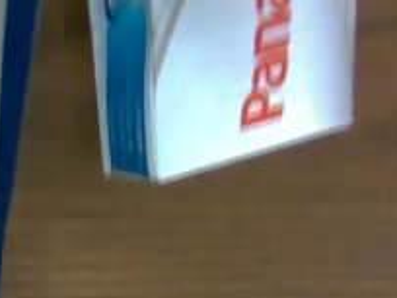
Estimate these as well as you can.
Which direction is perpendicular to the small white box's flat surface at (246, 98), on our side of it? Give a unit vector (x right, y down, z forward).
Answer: x=0.59, y=0.19, z=-0.78
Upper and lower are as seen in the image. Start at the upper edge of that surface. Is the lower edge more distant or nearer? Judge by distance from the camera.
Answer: more distant
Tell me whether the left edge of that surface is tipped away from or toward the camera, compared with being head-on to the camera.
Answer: toward
